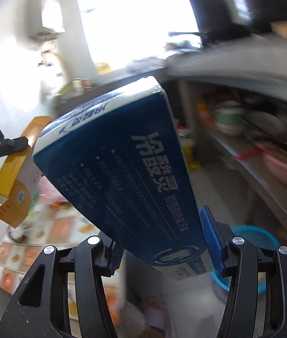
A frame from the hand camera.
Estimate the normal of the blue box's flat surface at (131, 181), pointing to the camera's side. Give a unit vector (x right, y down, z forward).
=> x=0.09, y=0.59, z=-0.80
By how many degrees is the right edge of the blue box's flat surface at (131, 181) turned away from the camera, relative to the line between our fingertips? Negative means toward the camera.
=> 11
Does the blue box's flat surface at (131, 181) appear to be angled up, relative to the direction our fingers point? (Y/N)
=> N
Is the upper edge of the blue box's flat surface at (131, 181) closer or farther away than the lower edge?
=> Closer
